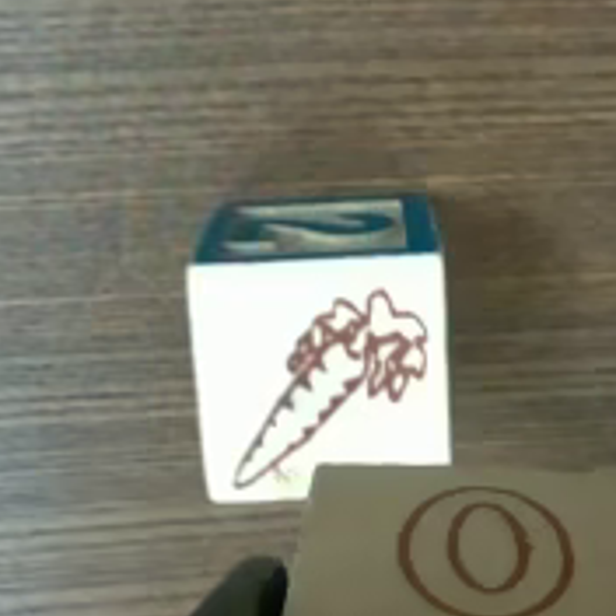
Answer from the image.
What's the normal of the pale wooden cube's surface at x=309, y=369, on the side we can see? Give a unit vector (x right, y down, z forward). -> (-0.08, 0.36, -0.93)
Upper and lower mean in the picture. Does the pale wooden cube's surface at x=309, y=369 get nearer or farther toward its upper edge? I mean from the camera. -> Nearer
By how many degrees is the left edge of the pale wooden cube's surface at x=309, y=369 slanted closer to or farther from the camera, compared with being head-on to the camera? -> 5° farther from the camera
